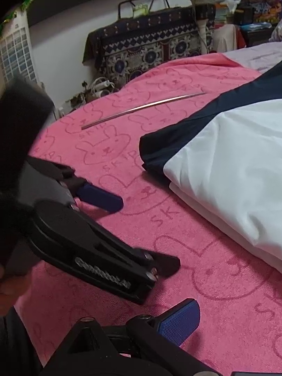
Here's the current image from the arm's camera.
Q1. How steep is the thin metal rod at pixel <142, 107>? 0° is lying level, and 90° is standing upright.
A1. 2 degrees

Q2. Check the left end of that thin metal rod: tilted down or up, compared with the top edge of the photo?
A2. down

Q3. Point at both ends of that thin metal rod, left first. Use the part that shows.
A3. <81, 128> and <205, 92>

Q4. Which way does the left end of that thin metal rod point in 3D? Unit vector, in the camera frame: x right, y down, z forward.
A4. [-0.95, 0.32, -0.02]

